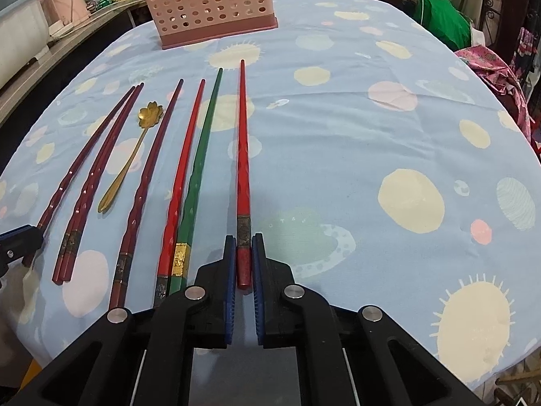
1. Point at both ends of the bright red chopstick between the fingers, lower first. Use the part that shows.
(244, 294) and (242, 59)
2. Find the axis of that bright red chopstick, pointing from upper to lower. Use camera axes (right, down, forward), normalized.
x=0.07, y=0.81, z=-0.58
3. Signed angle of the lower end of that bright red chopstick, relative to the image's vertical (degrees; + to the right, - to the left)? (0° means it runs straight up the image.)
0
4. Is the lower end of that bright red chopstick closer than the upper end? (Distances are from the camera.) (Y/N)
Y
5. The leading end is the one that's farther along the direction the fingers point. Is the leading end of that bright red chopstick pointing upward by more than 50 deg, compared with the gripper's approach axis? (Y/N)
N
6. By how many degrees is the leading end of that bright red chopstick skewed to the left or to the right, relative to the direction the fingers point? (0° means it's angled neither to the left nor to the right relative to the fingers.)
1 deg to the left
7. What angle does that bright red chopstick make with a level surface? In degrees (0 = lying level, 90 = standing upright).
4 deg
